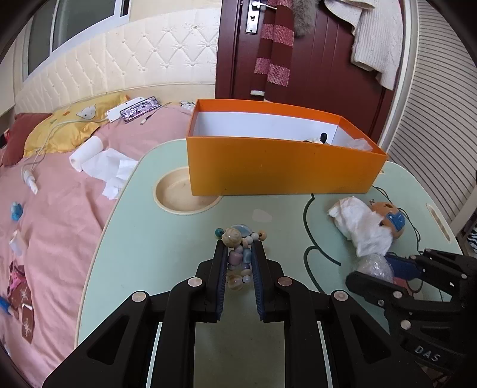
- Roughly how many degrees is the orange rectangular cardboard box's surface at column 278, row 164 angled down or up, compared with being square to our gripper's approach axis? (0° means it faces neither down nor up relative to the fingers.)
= down by 33 deg
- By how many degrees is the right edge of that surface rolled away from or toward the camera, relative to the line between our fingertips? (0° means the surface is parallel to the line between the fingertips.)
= away from the camera by 6 deg
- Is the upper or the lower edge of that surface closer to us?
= the upper edge
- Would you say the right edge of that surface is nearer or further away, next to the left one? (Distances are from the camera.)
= further away
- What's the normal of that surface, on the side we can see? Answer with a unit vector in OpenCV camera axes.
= [0.12, 0.72, -0.68]
